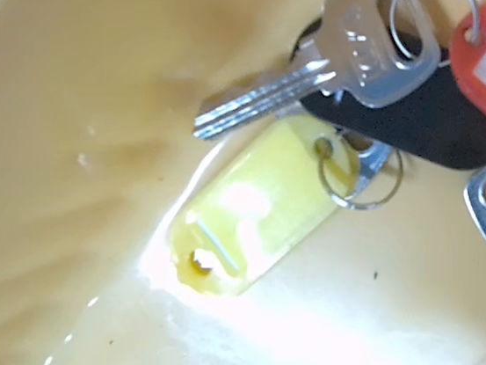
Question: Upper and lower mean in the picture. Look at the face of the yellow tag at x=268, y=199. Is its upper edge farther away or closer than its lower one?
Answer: Closer.

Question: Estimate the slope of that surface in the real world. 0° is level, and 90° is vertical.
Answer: 8 deg.

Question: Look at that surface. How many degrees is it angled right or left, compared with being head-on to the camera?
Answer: Left by 15 deg.

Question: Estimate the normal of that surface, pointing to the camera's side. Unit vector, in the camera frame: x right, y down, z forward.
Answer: (-0.29, 0.29, -0.91)

